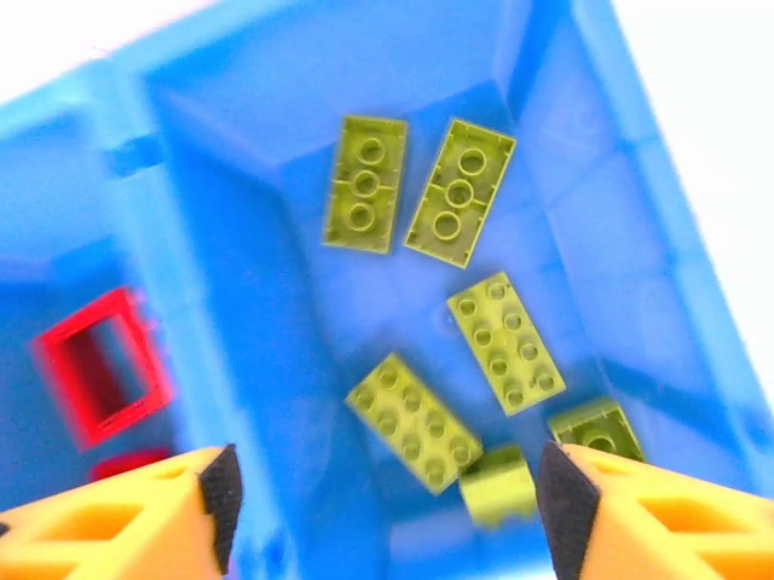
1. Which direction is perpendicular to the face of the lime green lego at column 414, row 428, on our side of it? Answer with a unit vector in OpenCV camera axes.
x=-0.15, y=-0.04, z=-0.99
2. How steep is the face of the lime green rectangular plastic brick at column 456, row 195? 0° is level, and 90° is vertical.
4 deg.
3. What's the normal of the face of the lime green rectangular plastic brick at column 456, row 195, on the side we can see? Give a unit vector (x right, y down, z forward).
x=-0.17, y=0.03, z=-0.99
